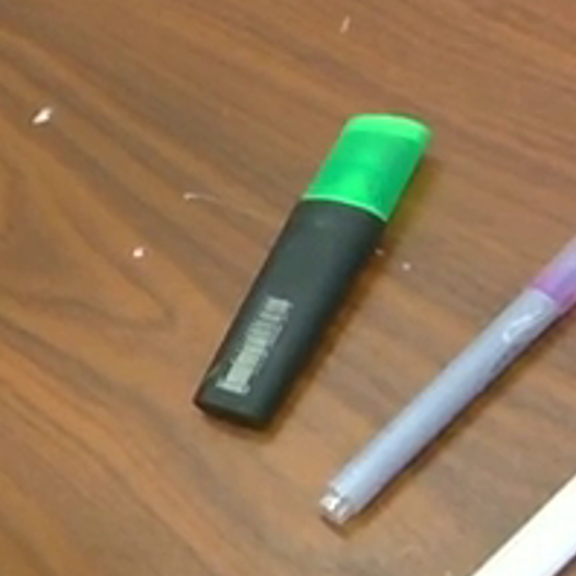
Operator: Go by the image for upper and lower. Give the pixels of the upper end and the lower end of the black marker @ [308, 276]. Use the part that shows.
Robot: [398, 116] and [226, 421]
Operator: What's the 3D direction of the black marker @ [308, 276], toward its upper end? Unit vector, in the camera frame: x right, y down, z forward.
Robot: x=0.41, y=-0.83, z=0.37
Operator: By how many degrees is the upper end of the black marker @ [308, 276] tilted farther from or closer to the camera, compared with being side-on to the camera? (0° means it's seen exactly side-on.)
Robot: 23° farther.
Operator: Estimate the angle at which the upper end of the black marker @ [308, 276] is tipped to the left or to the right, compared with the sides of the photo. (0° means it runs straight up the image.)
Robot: 29° right.
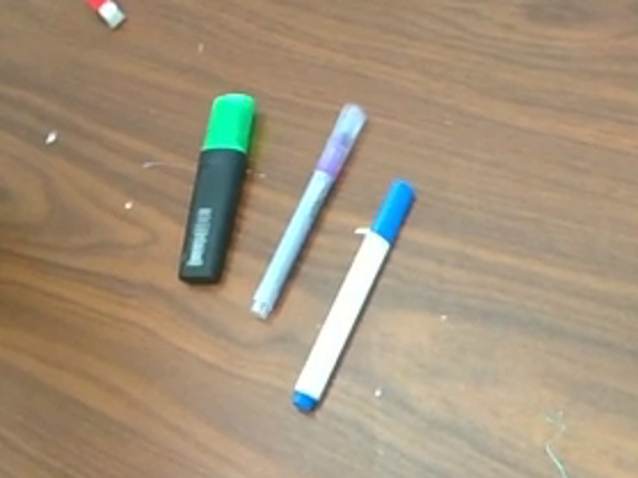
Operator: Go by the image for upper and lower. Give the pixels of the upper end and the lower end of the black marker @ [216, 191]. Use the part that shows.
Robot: [233, 91] and [200, 284]
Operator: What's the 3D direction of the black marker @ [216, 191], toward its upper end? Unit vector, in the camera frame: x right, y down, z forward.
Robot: x=0.14, y=-0.91, z=0.39
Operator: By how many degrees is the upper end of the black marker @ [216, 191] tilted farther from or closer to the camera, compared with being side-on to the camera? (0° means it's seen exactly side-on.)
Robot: 25° farther.
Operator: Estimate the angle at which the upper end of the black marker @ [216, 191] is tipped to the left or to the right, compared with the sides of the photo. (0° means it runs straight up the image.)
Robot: 10° right.
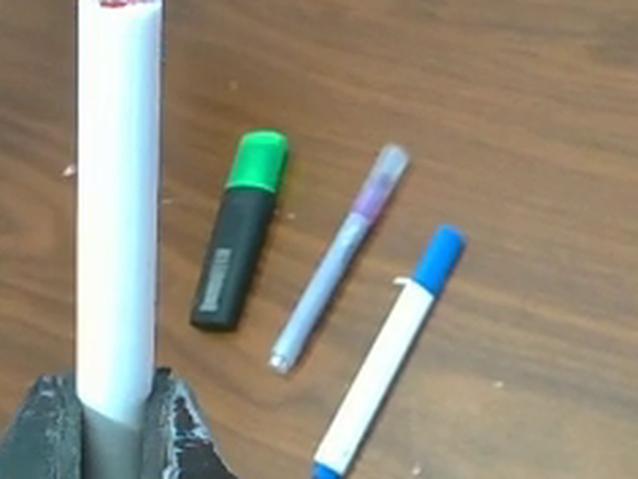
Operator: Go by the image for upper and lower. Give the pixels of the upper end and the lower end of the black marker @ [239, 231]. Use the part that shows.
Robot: [268, 129] and [211, 331]
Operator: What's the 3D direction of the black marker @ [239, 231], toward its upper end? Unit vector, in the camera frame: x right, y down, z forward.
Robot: x=0.22, y=-0.88, z=0.41
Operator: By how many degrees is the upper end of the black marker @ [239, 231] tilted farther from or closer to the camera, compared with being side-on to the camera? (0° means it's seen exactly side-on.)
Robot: 24° farther.
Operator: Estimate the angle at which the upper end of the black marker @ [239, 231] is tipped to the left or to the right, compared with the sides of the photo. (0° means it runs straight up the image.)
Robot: 16° right.
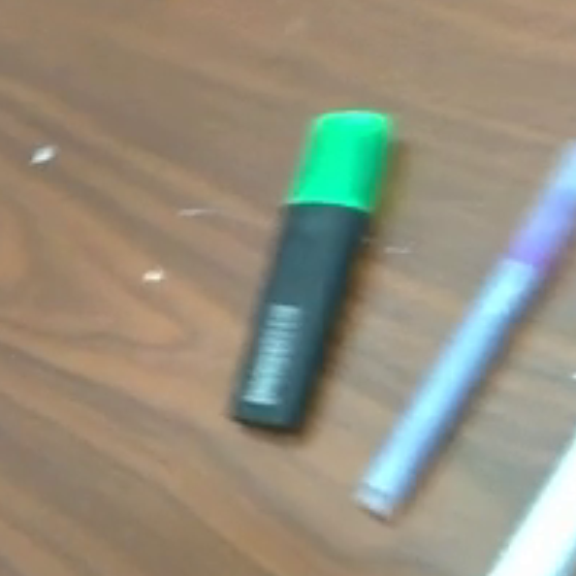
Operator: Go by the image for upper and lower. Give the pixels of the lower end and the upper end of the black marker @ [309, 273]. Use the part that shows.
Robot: [258, 428] and [362, 110]
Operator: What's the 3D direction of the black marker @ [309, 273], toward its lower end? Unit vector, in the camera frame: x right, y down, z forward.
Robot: x=-0.27, y=0.92, z=-0.28
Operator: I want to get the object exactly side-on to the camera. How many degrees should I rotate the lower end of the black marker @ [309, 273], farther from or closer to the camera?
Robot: Turn it 18° farther from the camera.
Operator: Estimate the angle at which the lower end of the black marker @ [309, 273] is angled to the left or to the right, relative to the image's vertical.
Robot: 18° left.
